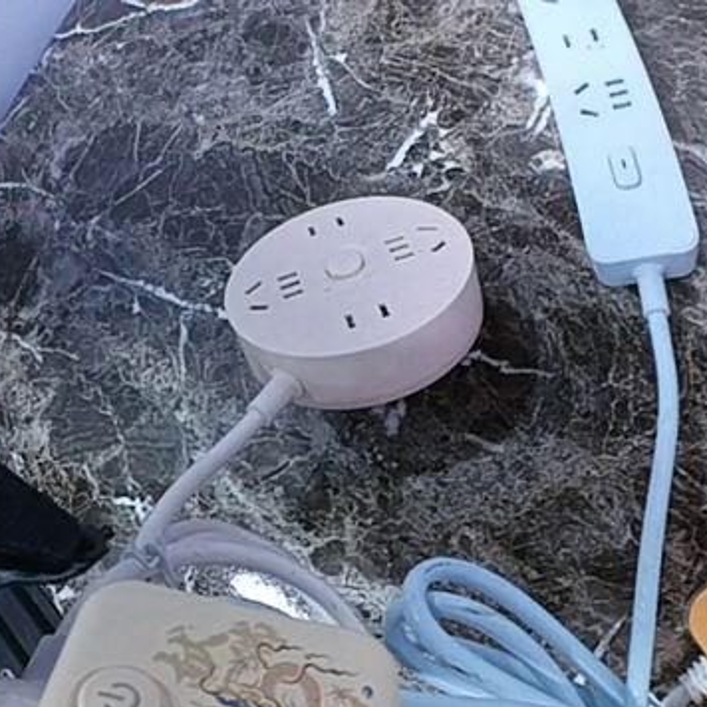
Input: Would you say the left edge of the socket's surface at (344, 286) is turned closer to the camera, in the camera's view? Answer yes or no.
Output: No
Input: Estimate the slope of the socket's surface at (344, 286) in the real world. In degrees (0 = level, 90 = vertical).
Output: 21°
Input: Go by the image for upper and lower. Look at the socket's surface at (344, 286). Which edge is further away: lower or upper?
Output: Upper
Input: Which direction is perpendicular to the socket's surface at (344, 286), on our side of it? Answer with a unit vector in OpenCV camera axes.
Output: [-0.22, -0.59, -0.78]
